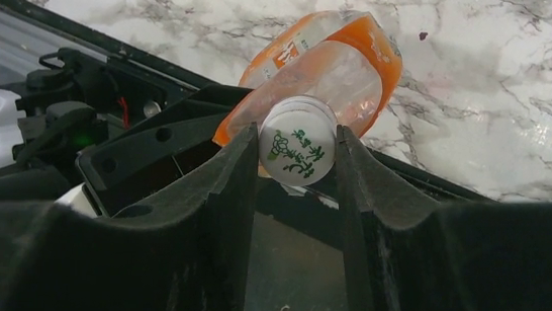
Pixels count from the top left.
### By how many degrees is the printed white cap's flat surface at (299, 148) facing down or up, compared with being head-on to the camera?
Down by 19 degrees.

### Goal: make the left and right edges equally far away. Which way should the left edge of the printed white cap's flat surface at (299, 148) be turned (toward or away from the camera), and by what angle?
Turn it toward the camera by 4 degrees.

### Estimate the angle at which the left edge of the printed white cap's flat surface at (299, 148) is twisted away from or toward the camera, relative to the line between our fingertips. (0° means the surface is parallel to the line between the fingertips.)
Away from the camera by 1 degree.

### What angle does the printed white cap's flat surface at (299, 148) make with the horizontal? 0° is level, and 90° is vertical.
19 degrees.

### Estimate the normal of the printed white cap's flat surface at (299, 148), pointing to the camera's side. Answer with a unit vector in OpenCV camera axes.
x=-0.12, y=0.34, z=-0.93

